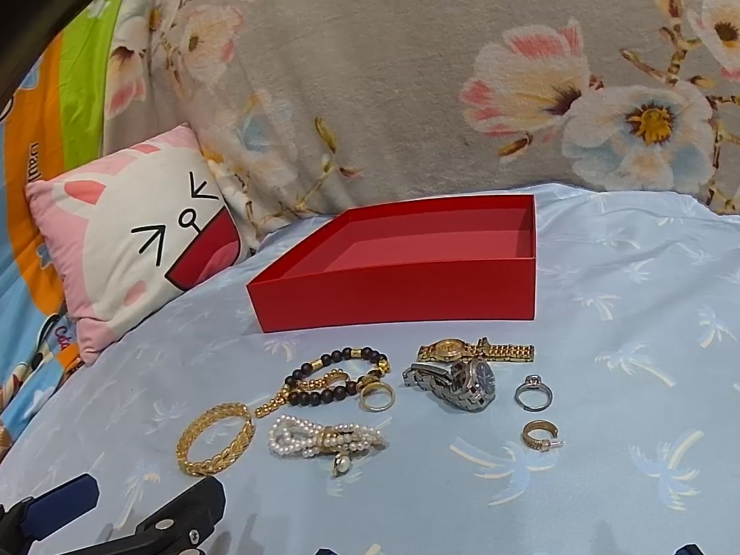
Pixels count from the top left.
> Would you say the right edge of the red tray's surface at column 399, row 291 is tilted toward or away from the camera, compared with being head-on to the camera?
toward
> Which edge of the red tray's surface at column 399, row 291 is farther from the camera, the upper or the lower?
lower
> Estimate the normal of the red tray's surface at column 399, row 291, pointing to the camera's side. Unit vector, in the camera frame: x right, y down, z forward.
(-0.32, 0.40, -0.86)
